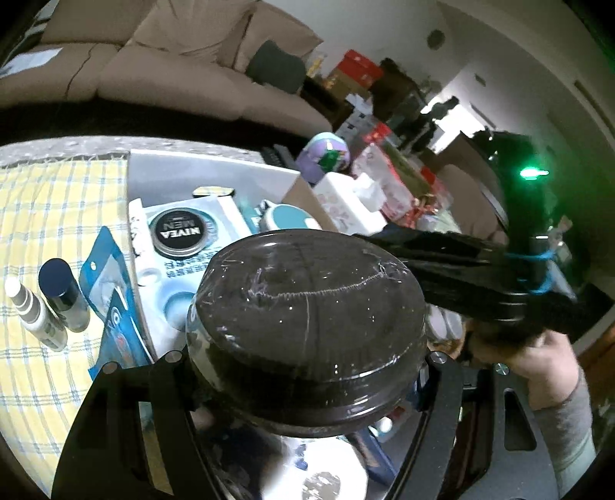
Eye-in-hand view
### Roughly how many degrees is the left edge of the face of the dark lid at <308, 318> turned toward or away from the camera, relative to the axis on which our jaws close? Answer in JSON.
{"direction": "toward", "degrees": 4}

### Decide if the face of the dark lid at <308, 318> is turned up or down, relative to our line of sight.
up

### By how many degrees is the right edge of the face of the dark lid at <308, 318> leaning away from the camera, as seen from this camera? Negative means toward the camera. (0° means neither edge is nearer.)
6

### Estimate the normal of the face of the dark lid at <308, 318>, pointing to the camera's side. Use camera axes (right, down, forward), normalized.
(0.08, -0.78, -0.62)

